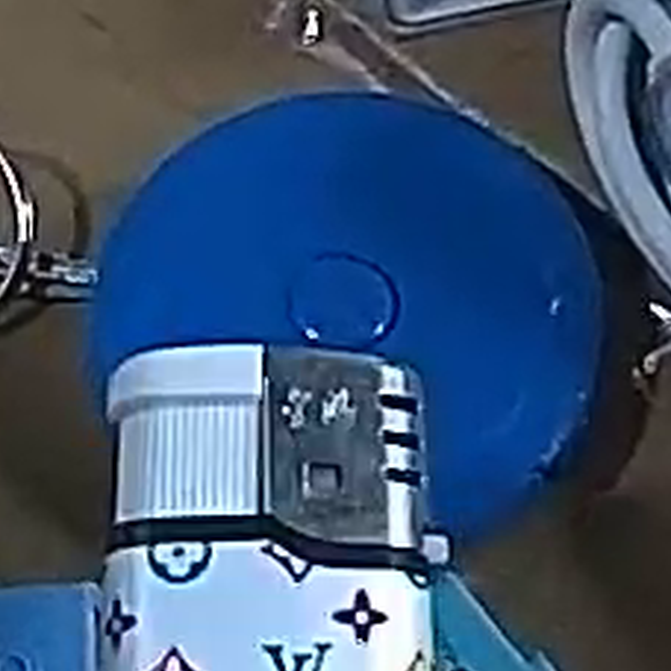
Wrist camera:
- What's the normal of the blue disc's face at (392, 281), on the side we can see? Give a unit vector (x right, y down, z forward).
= [-0.06, -0.41, -0.91]
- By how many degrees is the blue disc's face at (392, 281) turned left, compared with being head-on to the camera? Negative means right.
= 2
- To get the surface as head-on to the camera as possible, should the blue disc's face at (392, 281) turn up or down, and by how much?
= Turn it 26° down
